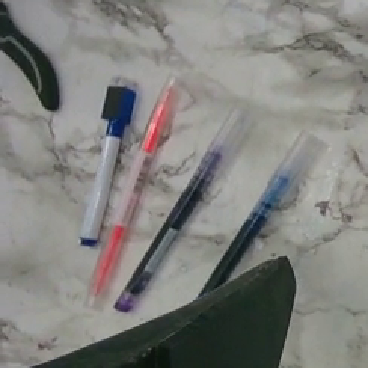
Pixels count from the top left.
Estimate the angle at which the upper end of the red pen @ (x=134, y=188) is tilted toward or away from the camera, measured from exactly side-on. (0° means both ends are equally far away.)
Toward by 4°.
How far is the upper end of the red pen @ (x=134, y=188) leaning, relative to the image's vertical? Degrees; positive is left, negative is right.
-21
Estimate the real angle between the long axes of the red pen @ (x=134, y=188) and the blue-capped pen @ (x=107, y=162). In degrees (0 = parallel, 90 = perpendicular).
9°.
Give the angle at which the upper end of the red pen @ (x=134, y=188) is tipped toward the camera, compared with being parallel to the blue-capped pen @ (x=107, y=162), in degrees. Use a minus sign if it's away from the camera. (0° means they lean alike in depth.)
6
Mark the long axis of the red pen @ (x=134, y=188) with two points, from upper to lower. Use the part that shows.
(x=175, y=79) and (x=91, y=302)
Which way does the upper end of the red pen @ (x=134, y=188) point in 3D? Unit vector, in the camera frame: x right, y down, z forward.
x=0.32, y=-0.95, z=-0.03
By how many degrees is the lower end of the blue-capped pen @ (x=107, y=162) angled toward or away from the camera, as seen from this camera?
Toward by 5°.
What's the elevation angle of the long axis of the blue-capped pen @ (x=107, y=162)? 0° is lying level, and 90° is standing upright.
2°.
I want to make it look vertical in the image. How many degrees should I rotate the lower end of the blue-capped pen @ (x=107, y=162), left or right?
Turn it right by 13°.
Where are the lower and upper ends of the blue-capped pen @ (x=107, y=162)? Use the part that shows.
(x=87, y=245) and (x=126, y=80)
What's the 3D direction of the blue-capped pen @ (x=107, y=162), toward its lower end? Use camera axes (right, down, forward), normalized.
x=-0.19, y=0.98, z=-0.07
